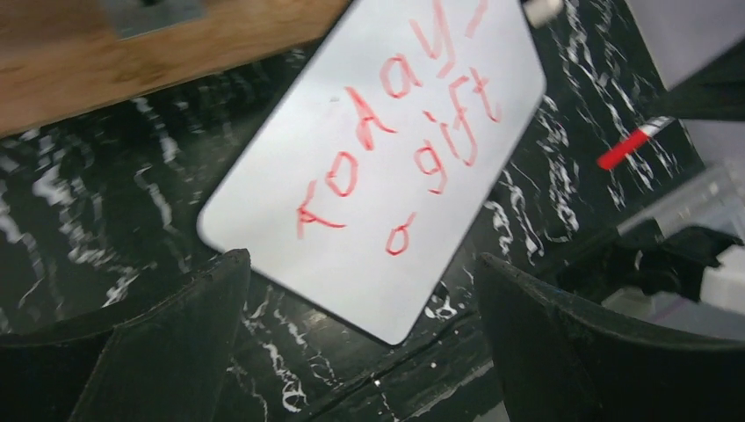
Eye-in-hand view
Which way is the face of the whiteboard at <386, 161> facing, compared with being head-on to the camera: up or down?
down

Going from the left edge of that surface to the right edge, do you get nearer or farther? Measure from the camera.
farther

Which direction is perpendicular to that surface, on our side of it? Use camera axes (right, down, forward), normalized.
x=0.65, y=0.23, z=-0.73

